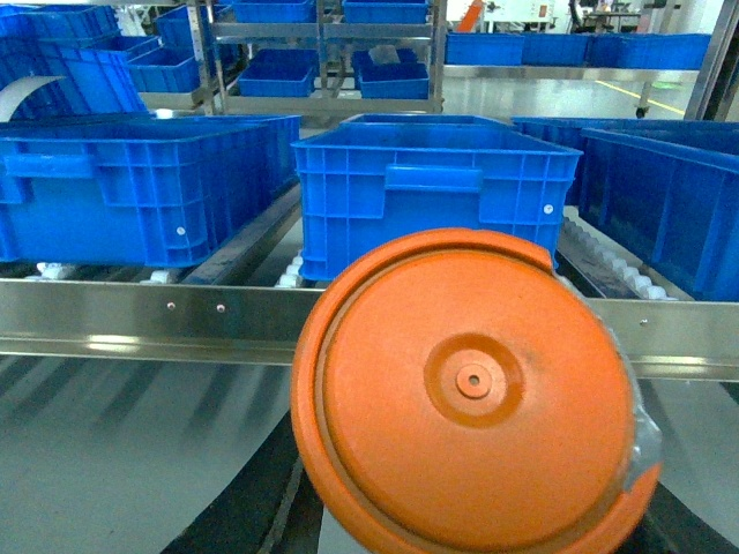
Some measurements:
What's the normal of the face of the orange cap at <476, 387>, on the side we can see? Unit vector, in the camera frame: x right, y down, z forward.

[-0.02, -0.13, -0.99]

